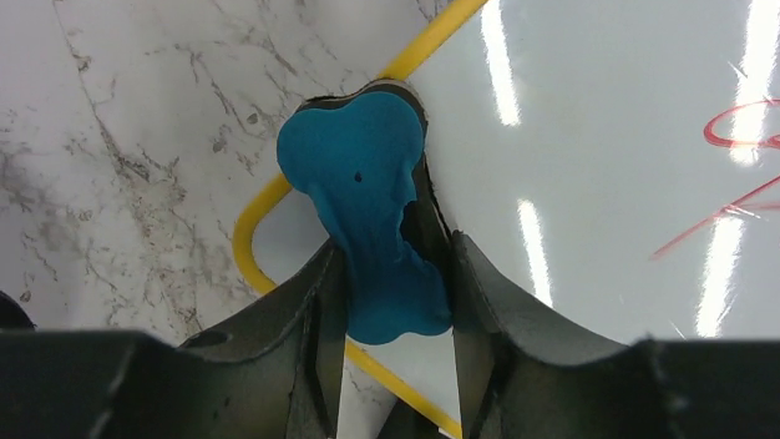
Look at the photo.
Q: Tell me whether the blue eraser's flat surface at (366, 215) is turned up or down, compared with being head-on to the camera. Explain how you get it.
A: Normal (right, down, forward): (-0.01, 0.42, -0.91)
Result: down
